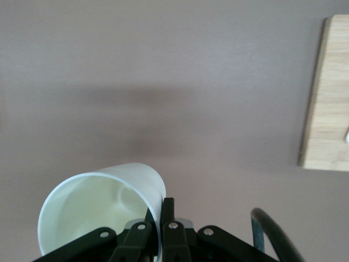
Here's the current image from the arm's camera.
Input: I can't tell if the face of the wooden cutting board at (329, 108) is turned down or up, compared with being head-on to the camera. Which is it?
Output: down
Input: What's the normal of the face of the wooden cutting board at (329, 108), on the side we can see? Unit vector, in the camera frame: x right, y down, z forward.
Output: x=-0.10, y=0.24, z=-0.97
